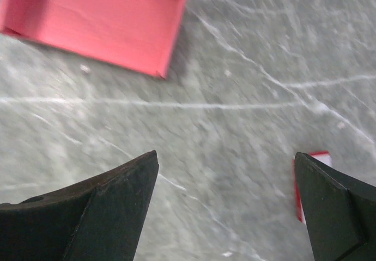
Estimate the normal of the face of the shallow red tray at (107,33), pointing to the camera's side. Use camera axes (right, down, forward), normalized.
(0.01, 0.04, -1.00)
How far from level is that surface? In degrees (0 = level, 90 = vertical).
1 degree
